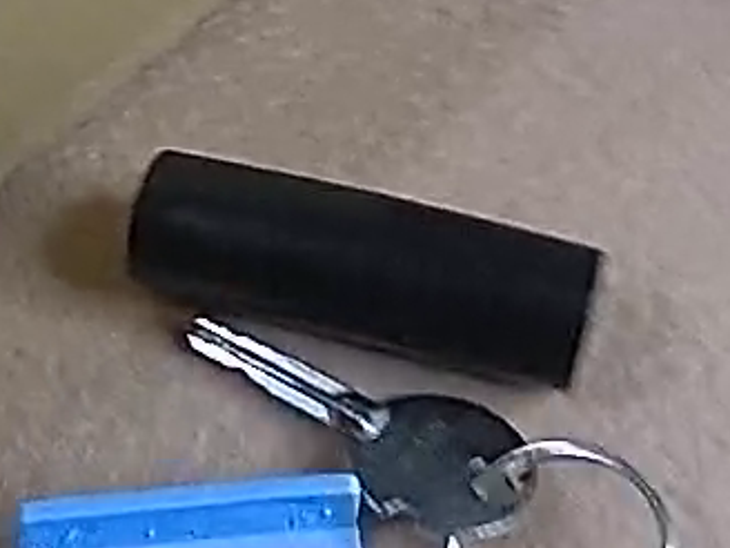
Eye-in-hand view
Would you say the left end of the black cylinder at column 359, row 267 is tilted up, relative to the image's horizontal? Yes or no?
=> yes
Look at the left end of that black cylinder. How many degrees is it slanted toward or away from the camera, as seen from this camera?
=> 6 degrees away from the camera
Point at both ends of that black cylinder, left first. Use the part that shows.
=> column 131, row 211 and column 586, row 330
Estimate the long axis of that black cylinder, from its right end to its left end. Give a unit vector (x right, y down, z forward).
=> [-0.96, -0.25, 0.10]
